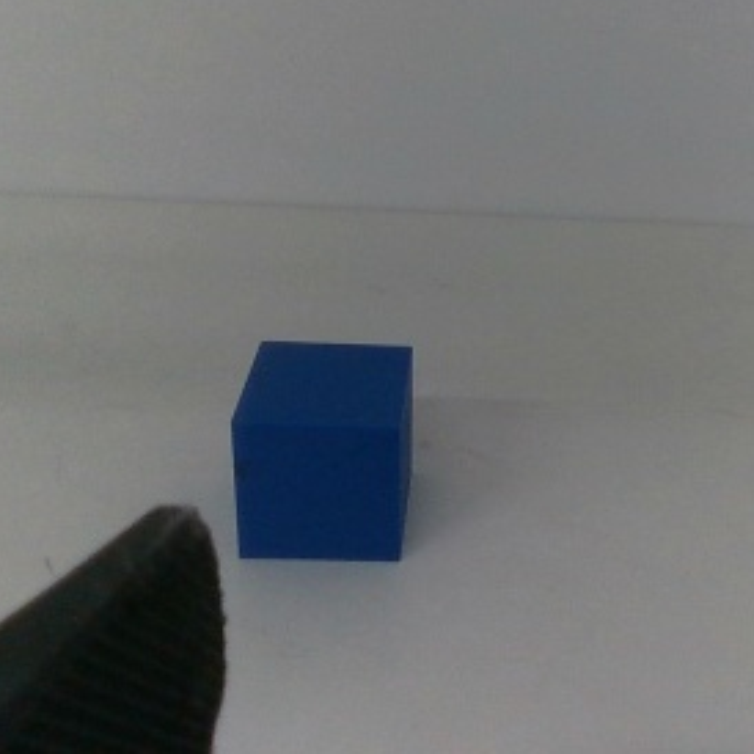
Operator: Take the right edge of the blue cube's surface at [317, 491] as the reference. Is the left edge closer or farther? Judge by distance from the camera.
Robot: farther
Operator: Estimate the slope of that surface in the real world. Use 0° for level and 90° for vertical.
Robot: 87°
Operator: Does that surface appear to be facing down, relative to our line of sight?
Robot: yes
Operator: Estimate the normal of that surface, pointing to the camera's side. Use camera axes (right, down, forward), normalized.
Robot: x=-0.08, y=0.53, z=-0.84
